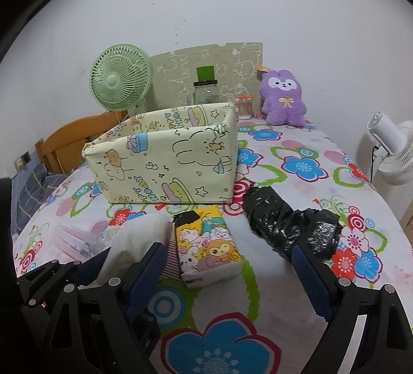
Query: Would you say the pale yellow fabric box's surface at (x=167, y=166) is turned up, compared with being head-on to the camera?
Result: Nope
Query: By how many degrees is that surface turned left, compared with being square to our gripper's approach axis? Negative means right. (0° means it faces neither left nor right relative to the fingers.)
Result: 3
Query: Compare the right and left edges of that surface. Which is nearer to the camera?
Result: The right edge
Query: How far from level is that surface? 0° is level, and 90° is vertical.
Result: 89 degrees
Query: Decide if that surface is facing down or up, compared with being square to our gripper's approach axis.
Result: Down
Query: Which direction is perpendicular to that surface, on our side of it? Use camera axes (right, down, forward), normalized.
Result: [-0.14, 0.59, -0.79]
